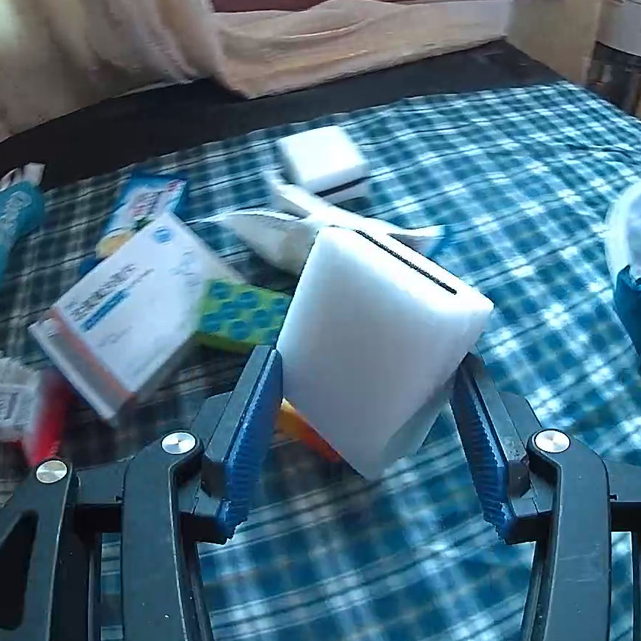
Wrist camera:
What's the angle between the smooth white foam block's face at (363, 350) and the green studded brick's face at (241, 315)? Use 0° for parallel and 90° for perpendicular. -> 59°.
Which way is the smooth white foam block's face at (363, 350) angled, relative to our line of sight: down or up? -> Down.
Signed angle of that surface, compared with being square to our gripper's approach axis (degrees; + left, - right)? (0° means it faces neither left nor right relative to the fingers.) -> 28
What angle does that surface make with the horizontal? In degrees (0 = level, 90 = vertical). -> 55°.
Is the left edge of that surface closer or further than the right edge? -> Further.
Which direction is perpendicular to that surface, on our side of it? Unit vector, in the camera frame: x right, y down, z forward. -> [-0.55, 0.20, -0.81]
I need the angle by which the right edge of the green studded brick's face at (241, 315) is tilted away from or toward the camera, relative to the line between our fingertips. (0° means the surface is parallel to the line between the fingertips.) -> Away from the camera by 17°.
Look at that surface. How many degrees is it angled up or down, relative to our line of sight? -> Up by 24°.
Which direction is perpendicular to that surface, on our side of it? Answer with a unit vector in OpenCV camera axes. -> [0.22, -0.41, -0.89]
